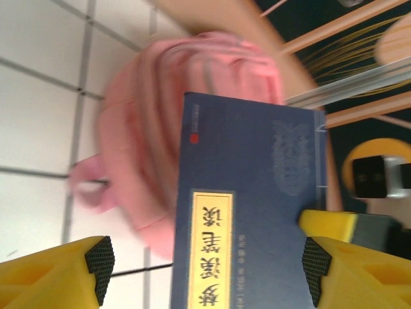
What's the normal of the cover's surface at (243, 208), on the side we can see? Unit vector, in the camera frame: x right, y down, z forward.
[0.25, -0.16, -0.95]
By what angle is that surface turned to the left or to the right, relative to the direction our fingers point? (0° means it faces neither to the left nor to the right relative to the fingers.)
Right by 18 degrees.
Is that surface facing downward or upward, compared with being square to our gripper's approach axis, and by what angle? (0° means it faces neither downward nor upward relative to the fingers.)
Up by 35 degrees.
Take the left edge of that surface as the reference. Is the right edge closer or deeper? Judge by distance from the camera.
Deeper.
